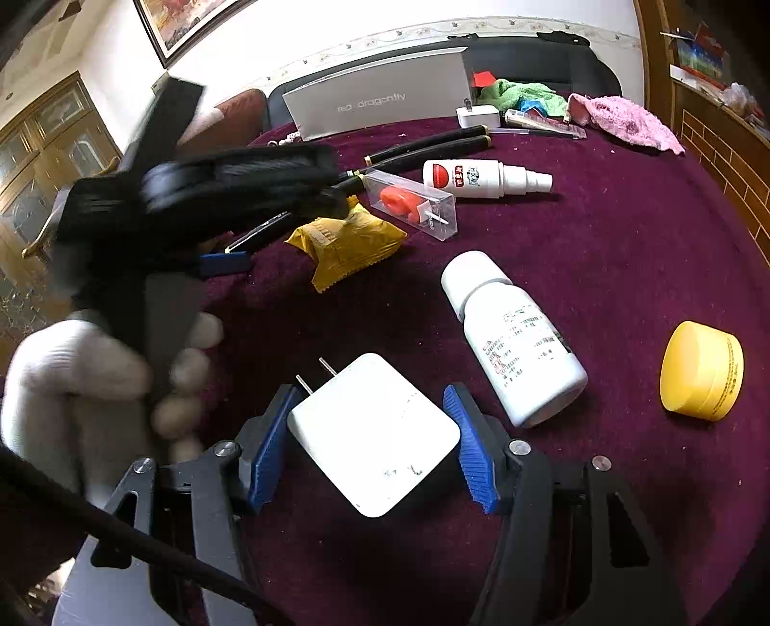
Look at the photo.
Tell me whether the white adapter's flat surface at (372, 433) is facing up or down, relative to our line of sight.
up
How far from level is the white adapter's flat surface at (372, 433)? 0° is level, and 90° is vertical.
7°
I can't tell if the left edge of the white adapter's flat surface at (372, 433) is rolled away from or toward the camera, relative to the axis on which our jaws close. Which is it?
away from the camera
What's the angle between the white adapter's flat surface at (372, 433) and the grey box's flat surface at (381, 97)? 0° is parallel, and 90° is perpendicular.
89°
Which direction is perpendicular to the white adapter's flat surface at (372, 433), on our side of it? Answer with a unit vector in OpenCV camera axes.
(-0.14, -0.58, -0.80)
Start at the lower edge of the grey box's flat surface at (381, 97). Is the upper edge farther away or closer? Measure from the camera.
closer
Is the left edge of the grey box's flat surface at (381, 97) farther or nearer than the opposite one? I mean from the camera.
farther
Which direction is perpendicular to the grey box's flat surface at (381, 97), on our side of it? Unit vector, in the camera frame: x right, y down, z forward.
(-0.28, 0.82, -0.50)
